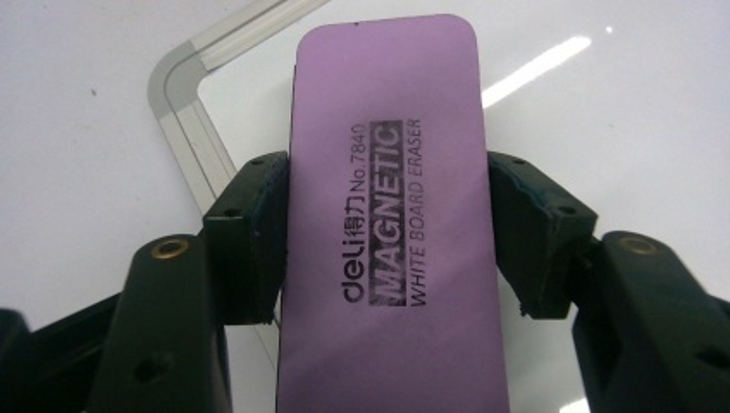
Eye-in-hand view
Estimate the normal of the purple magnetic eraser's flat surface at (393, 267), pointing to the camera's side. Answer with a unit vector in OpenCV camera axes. (-0.11, -0.31, -0.95)
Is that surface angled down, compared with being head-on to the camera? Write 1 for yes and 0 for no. 0
